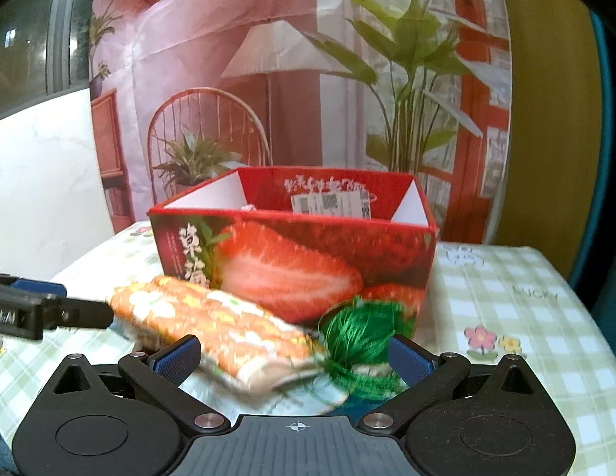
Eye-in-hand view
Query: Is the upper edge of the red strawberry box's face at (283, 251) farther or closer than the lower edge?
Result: closer
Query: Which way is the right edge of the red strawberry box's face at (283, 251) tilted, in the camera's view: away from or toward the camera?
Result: toward
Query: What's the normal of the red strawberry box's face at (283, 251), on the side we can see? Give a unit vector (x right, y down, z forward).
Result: x=-0.28, y=0.39, z=-0.88
